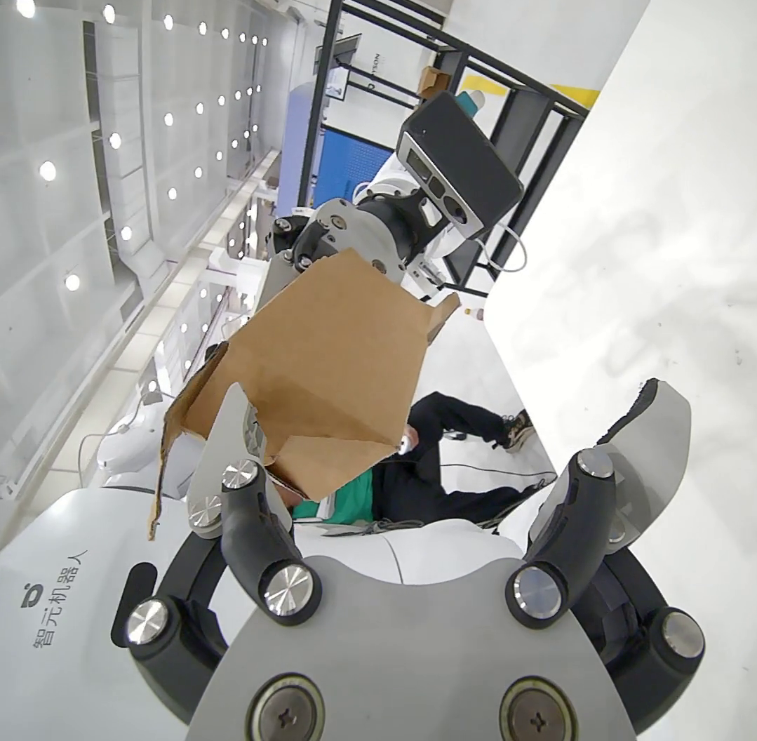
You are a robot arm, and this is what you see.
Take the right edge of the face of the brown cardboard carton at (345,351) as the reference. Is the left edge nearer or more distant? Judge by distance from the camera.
nearer
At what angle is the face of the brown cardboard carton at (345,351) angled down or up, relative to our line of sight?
25 degrees up
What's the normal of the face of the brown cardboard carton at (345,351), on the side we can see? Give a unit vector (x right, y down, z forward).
(0.34, -0.36, -0.87)
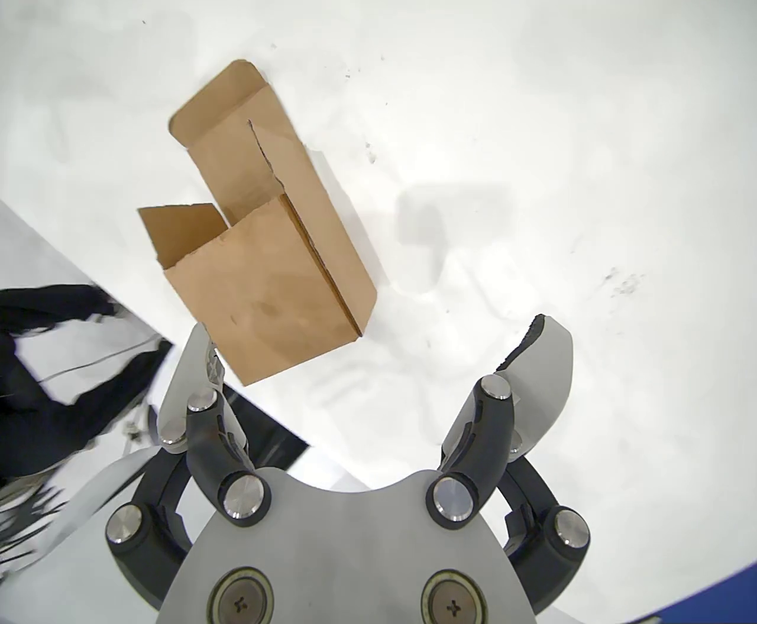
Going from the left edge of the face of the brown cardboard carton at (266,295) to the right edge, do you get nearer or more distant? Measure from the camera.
nearer
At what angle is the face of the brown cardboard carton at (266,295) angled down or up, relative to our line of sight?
19 degrees down
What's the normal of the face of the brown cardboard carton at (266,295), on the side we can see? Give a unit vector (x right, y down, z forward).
(-0.10, 0.35, -0.93)
